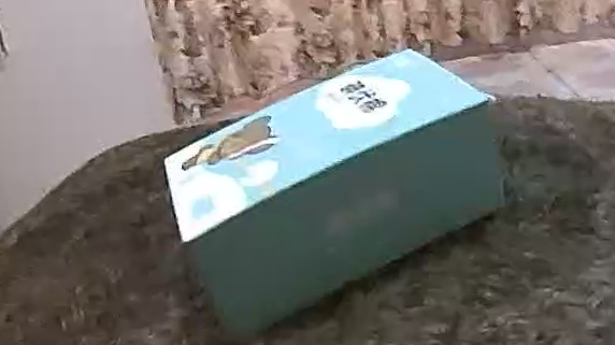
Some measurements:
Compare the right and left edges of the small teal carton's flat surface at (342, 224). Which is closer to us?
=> left
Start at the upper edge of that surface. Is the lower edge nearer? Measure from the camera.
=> no
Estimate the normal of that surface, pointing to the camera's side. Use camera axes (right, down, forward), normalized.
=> (0.26, 0.33, -0.91)
